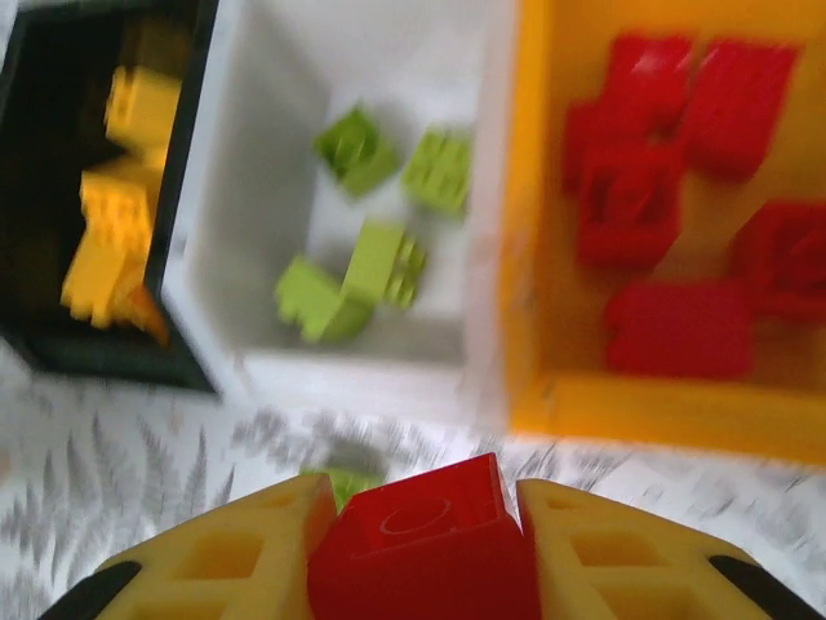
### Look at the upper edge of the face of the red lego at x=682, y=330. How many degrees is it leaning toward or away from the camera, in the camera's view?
away by 7°

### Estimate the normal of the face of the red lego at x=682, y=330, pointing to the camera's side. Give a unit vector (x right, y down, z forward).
[-0.30, -0.15, -0.94]

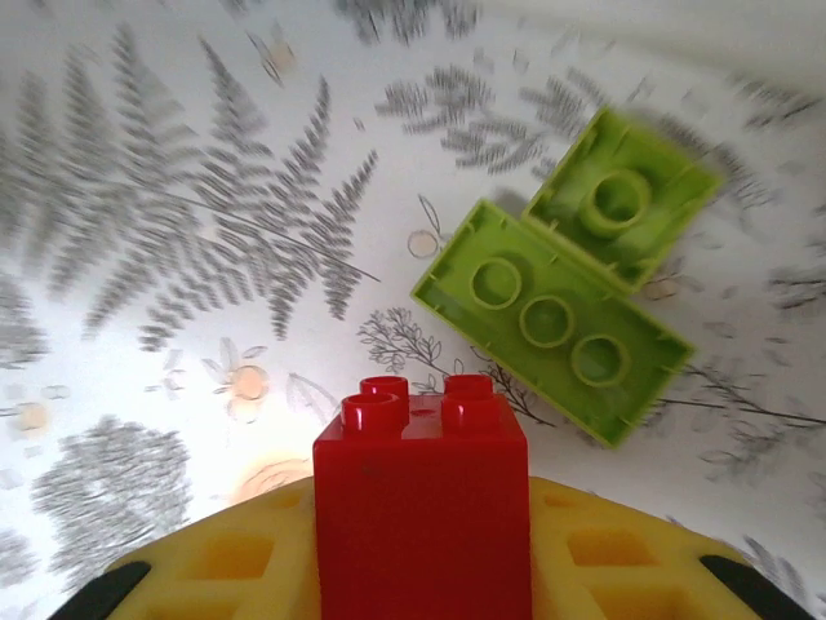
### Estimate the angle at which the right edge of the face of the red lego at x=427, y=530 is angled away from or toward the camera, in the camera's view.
toward by 2°

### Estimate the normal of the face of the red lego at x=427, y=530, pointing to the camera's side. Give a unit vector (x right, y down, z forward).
[-0.06, 0.06, -1.00]

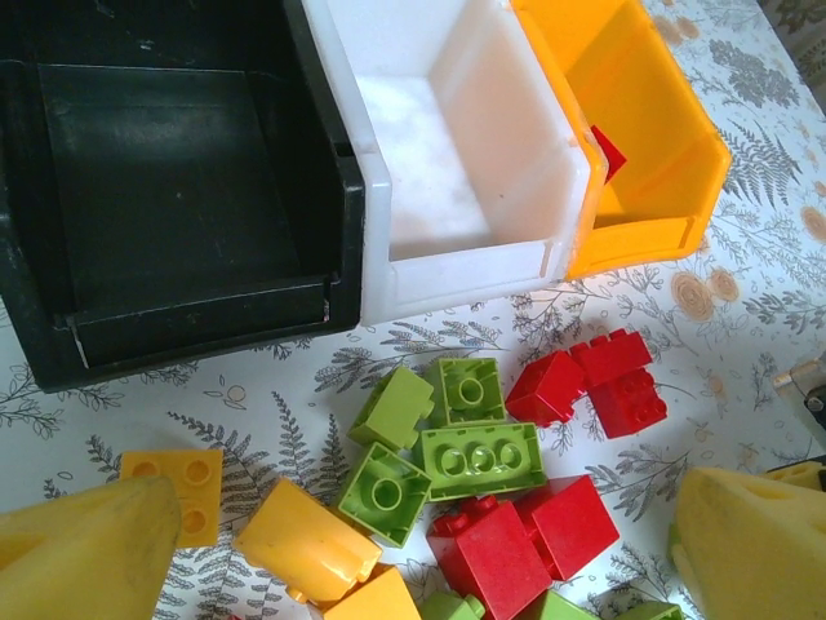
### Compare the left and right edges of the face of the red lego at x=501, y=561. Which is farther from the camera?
right

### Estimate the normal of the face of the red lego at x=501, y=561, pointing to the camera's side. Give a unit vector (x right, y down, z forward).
[0.35, -0.36, -0.87]

